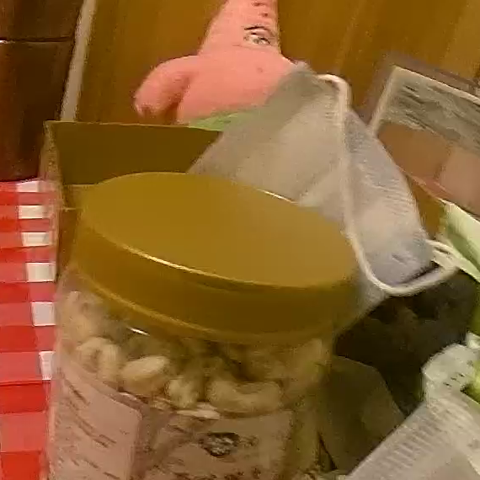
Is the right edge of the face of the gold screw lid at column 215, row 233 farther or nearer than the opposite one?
Farther
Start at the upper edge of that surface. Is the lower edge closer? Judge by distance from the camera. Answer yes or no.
Yes
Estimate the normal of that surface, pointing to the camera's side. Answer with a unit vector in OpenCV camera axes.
x=0.24, y=-0.88, z=-0.40
